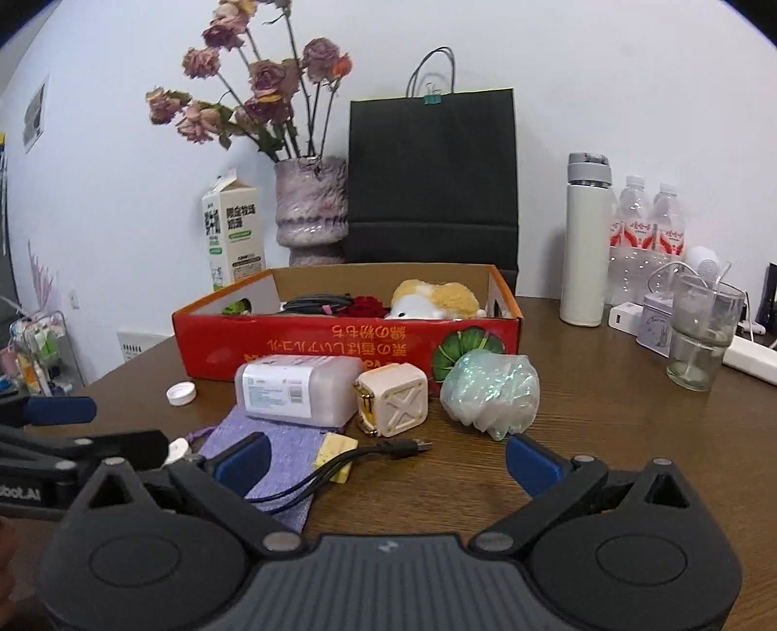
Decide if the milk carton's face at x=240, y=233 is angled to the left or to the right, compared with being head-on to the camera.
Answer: Right.
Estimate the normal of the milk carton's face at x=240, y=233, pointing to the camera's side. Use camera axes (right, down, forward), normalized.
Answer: x=0.77, y=0.16, z=-0.62
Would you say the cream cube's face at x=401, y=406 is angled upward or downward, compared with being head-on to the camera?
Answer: Down.
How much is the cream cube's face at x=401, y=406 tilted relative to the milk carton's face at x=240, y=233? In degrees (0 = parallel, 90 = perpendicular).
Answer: 21°.
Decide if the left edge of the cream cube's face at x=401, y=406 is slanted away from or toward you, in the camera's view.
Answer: Toward.
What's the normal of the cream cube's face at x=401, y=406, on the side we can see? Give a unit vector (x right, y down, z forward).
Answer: x=0.50, y=0.20, z=-0.84
